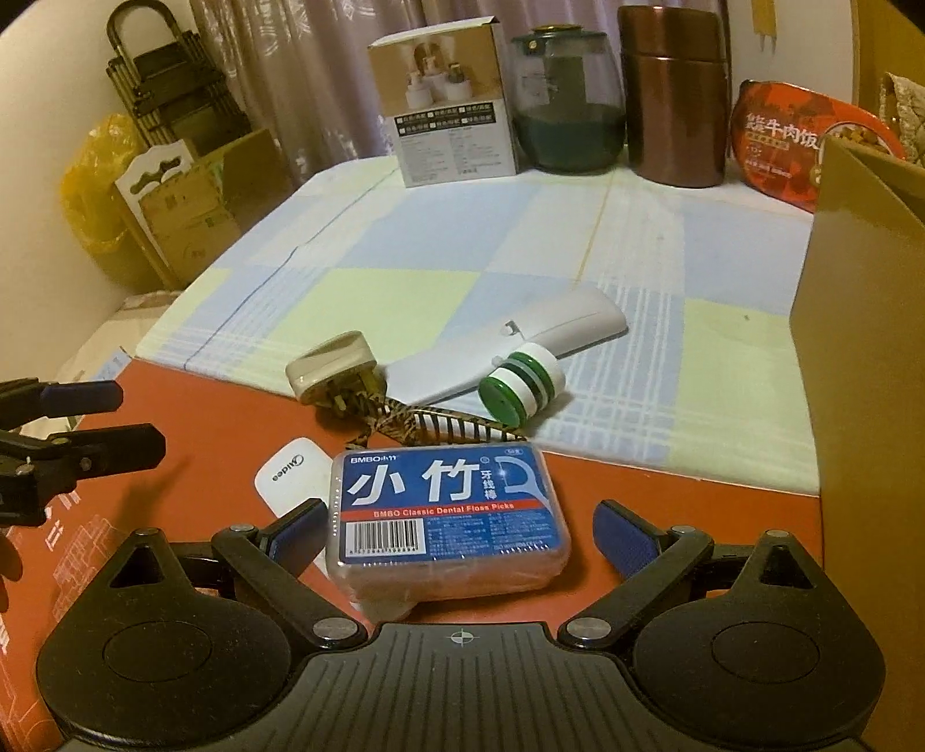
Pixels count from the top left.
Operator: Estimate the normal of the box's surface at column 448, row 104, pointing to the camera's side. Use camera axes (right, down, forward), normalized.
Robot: [-0.17, 0.72, -0.67]
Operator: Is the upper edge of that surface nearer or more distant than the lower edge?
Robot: Nearer.
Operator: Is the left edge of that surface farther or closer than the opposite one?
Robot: Farther.
